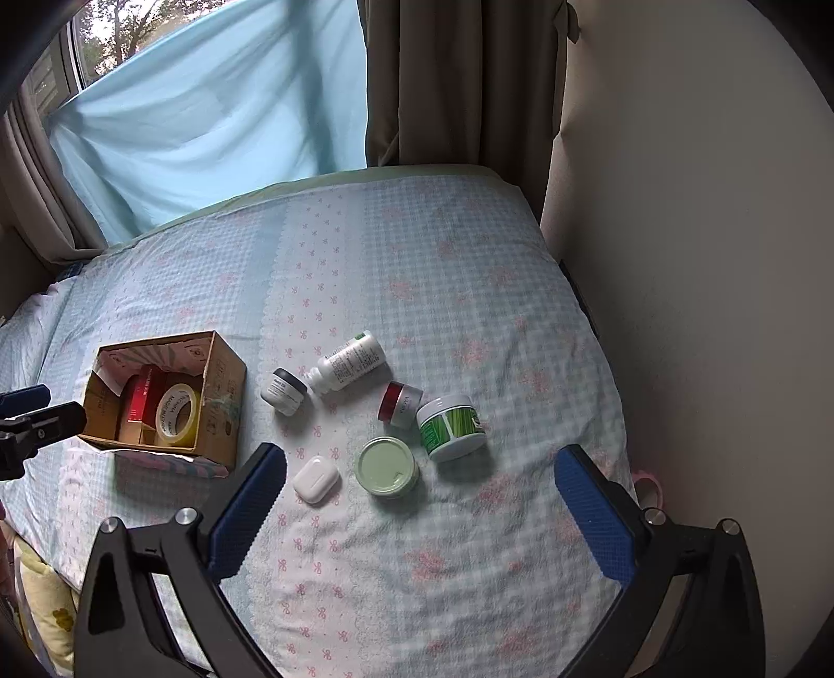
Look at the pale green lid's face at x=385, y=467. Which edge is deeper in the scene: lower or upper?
The upper edge
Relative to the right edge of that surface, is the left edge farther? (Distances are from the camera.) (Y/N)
Y
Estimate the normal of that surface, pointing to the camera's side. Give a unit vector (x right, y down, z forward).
x=-0.14, y=-0.56, z=-0.82
